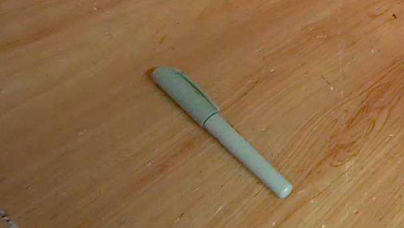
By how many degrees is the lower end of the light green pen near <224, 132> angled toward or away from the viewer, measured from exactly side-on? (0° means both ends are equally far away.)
23 deg toward the viewer
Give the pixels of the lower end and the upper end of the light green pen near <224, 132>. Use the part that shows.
<288, 195> and <157, 65>
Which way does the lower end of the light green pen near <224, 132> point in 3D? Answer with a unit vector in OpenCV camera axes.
x=0.61, y=0.67, z=-0.43
